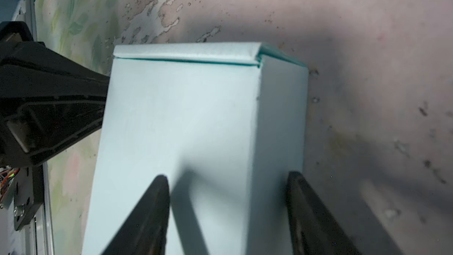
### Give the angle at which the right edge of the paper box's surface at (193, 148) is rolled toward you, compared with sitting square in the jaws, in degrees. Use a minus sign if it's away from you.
39

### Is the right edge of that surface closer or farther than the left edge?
Closer

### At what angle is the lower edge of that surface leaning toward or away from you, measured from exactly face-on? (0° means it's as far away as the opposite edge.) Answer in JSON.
{"direction": "away", "degrees": 5}

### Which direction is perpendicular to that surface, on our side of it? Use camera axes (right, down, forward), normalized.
x=-0.62, y=0.03, z=-0.79

